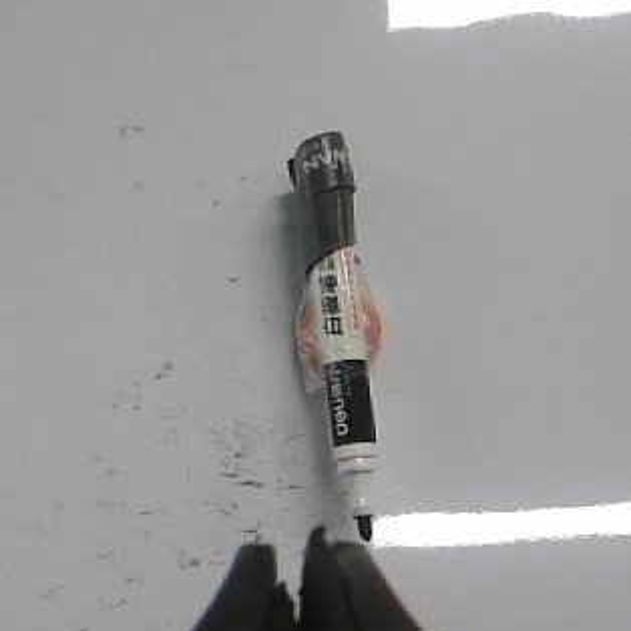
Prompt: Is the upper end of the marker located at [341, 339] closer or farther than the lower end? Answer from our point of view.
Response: Farther.

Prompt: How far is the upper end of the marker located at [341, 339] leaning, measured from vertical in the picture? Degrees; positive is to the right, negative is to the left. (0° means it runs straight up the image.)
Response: -6

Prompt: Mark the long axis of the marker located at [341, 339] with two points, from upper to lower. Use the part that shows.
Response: [320, 133] and [361, 540]

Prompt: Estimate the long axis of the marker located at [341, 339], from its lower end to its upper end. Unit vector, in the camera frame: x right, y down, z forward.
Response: (-0.09, -0.96, 0.25)

